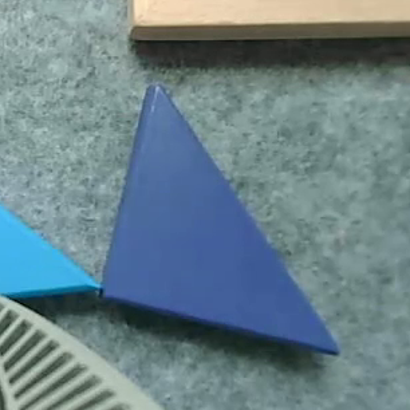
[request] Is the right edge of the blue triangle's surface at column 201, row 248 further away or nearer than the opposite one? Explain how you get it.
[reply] Normal (right, down, forward): (0.23, -0.08, -0.97)
Result: further away
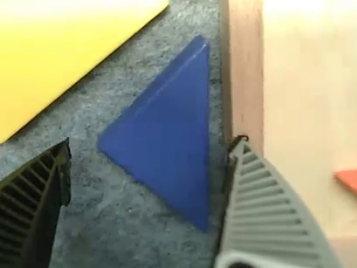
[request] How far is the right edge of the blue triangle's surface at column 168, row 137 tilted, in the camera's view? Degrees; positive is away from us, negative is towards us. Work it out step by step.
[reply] Normal (right, down, forward): (0.15, 0.42, -0.90)
Result: 8
